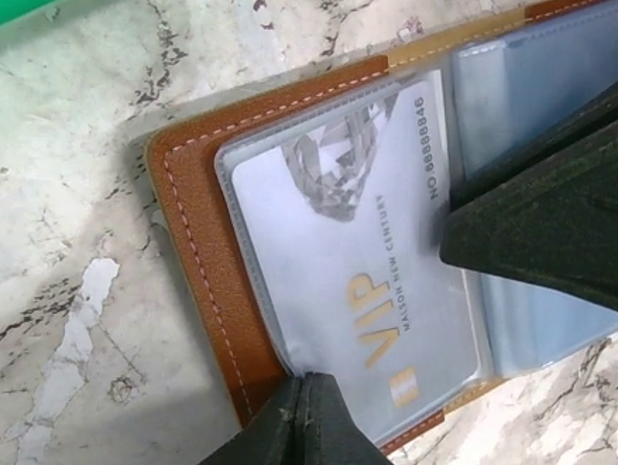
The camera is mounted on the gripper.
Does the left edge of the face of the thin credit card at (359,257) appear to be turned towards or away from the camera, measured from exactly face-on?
Towards
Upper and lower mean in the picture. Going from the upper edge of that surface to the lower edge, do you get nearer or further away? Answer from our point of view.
Further away
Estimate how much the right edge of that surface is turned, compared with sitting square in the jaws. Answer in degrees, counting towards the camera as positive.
-29
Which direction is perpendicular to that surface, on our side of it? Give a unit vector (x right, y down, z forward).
x=0.47, y=0.19, z=-0.86
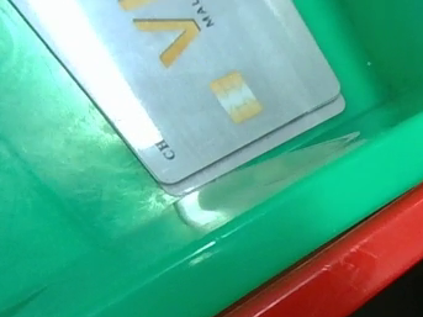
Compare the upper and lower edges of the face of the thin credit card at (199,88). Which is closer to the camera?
Lower
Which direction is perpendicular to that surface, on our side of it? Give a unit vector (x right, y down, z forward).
x=0.10, y=-0.10, z=-0.99
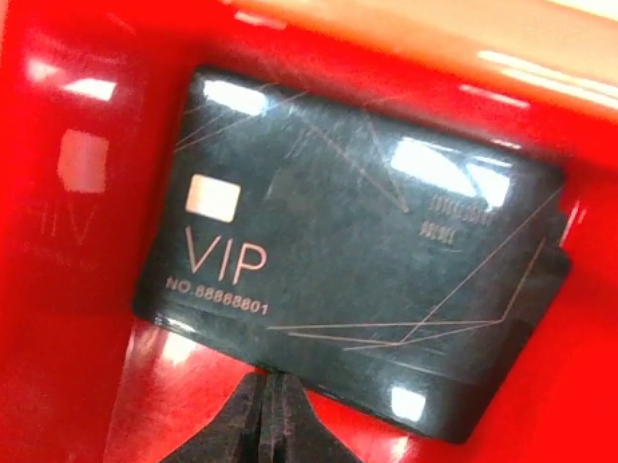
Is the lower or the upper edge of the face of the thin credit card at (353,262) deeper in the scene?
Lower
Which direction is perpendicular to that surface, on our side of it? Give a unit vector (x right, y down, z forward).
x=-0.06, y=0.15, z=-0.99
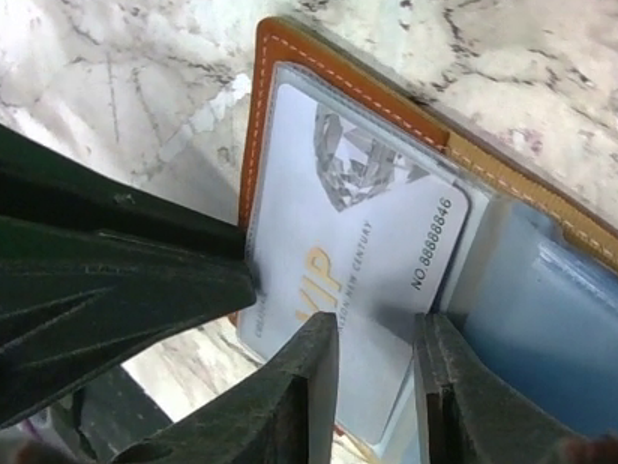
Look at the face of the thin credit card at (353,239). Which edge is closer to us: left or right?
Right
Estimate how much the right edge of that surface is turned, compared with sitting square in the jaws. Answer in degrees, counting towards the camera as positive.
37
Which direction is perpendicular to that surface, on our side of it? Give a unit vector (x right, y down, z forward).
x=-0.69, y=0.31, z=-0.65
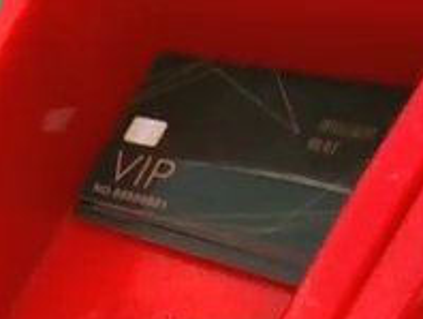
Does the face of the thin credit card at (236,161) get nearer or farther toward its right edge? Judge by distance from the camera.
Nearer
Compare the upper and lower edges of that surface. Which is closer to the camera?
Lower
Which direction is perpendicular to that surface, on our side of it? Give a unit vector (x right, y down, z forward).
x=-0.18, y=-0.51, z=-0.84
